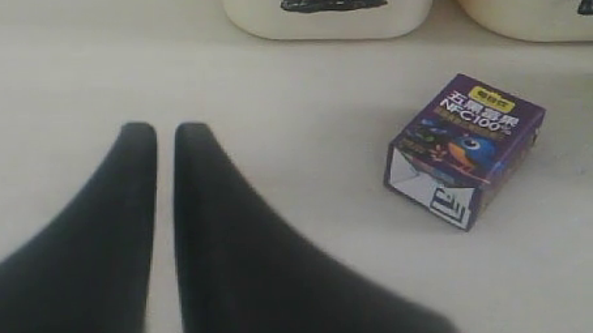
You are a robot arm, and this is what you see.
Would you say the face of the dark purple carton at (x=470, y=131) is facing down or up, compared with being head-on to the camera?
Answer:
up
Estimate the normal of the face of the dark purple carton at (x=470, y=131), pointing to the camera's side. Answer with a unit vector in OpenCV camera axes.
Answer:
[0.08, -0.71, -0.70]
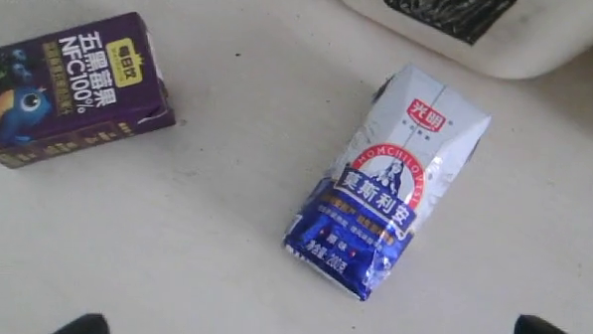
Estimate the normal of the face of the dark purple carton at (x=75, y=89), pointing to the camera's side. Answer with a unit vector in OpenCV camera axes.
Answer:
[0.02, -0.27, -0.96]
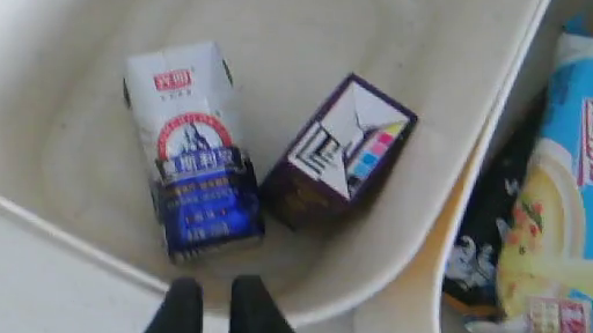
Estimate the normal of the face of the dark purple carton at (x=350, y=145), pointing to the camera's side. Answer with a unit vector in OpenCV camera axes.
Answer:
[0.13, -0.29, -0.95]
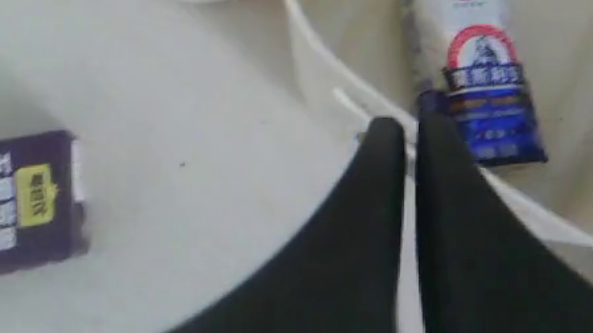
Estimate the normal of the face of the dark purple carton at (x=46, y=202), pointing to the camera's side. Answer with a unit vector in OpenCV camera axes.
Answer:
[0.06, -0.11, -0.99]
